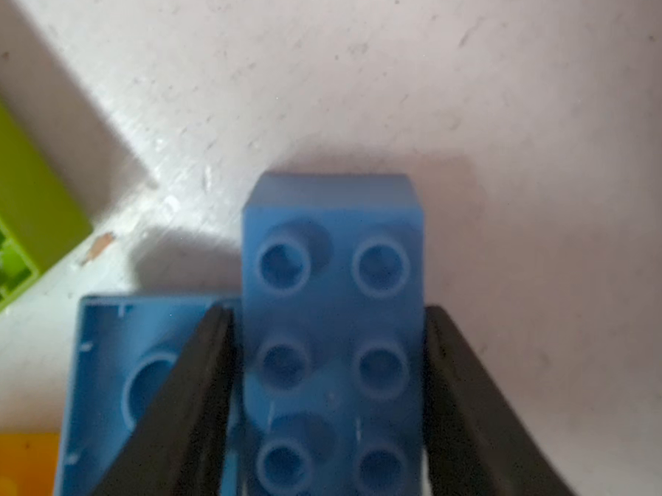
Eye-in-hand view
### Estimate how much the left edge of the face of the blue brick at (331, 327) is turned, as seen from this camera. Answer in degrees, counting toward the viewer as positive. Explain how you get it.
Normal (right, down, forward): x=-0.02, y=0.27, z=-0.96
Result: -1

